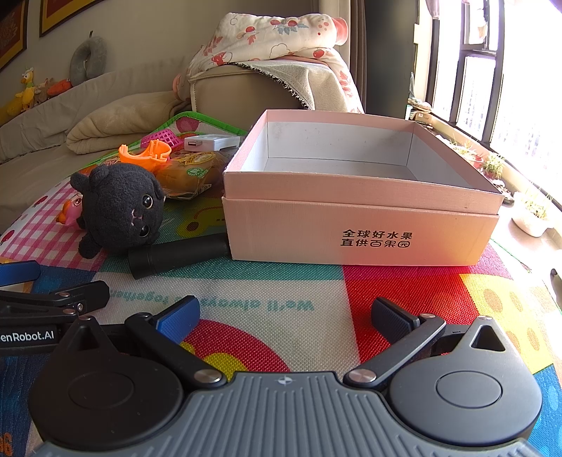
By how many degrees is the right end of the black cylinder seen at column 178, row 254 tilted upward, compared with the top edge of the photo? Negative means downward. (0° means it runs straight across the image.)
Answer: 13
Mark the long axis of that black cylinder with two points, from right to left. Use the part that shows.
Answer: column 229, row 242 and column 128, row 265
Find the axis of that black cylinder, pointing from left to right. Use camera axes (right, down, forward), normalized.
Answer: (0.92, -0.20, 0.33)
